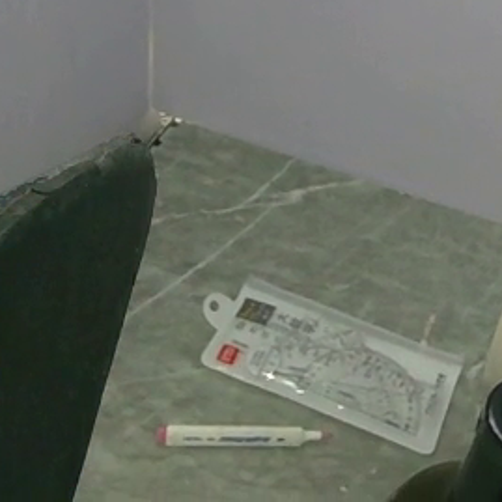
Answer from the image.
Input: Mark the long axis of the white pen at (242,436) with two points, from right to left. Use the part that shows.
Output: (325,437) and (156,435)
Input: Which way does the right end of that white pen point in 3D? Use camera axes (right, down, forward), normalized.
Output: x=1.00, y=0.06, z=-0.03
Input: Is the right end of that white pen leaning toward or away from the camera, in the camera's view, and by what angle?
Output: 1 degree toward the camera.
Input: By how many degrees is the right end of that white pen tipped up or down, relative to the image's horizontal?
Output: 0 degrees.
